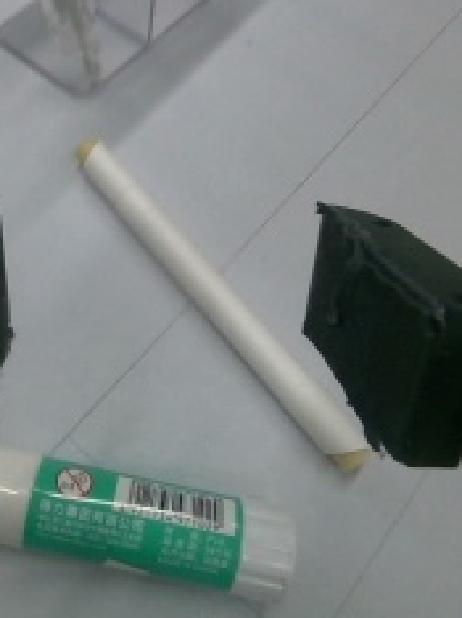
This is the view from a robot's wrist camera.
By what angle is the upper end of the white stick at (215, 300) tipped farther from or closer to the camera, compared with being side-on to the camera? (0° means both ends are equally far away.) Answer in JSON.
{"direction": "farther", "degrees": 15}
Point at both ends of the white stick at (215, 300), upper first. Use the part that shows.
(78, 145) and (362, 468)
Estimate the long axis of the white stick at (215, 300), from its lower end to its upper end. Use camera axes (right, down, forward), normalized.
(-0.64, -0.74, 0.20)
